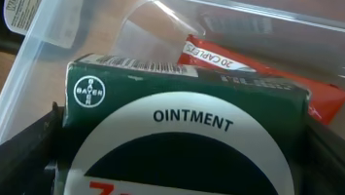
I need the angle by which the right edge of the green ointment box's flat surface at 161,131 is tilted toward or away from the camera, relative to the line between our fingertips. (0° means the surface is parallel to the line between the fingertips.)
1 degree toward the camera.
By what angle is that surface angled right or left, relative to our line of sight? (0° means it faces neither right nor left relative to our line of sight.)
5 degrees left.
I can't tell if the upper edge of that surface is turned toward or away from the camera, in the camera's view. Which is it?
Toward the camera.
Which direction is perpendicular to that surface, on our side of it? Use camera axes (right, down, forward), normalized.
[-0.05, 0.19, -0.98]
